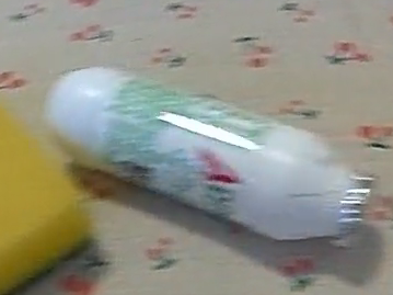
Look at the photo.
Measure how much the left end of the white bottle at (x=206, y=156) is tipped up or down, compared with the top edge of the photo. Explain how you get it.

Ends: left (x=46, y=98); right (x=362, y=223)
Result: 22° up

